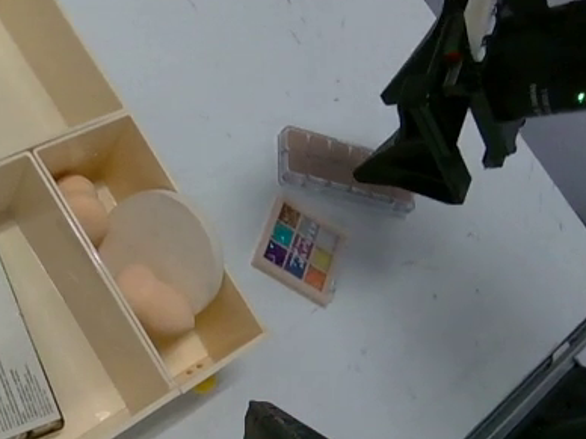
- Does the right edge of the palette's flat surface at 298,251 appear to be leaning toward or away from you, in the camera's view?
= away
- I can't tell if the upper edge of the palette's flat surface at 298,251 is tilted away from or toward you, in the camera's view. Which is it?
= away
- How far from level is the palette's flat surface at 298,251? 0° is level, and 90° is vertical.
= 0 deg
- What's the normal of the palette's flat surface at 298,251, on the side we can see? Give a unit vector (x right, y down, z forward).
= [0.56, -0.42, -0.72]
